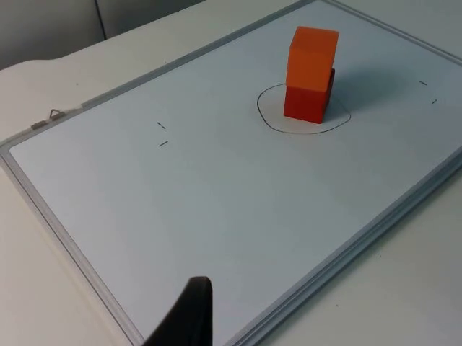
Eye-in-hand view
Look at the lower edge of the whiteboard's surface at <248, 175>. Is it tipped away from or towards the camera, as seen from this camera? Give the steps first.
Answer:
Normal (right, down, forward): x=-0.03, y=-0.68, z=-0.74
Result: Towards
